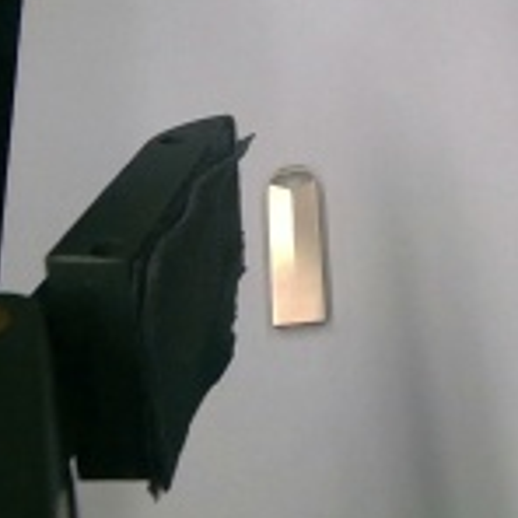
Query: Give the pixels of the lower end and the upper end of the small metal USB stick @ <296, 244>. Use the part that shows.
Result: <298, 325> and <293, 166>
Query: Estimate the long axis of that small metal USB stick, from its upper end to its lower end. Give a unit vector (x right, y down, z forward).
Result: (0.03, 0.97, -0.24)
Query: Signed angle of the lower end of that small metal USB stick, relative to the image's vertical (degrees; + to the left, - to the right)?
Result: -2
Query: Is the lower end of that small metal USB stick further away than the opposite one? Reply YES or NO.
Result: NO
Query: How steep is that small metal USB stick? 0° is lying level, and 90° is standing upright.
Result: 1 degree
